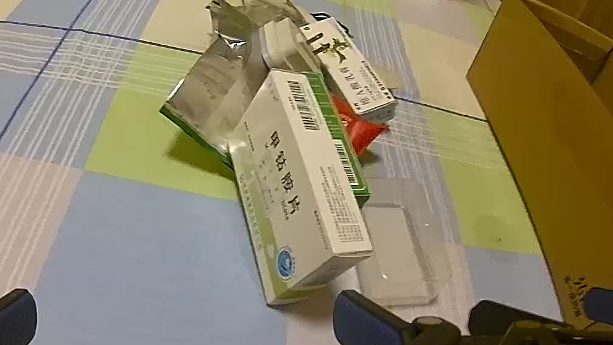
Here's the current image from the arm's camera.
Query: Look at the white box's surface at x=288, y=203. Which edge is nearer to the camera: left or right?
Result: Right.
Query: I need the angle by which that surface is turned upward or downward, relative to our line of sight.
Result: 3 deg up.
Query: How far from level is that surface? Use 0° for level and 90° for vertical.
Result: 77 deg.
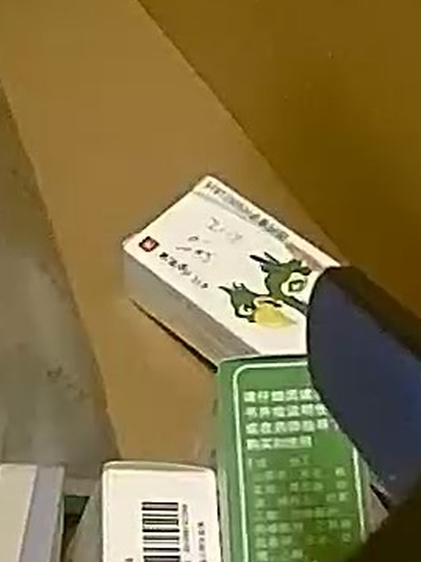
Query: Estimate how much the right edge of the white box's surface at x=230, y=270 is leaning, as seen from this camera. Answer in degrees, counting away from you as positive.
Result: 6
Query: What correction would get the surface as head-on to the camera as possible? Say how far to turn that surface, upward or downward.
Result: Turn it 38 deg down.
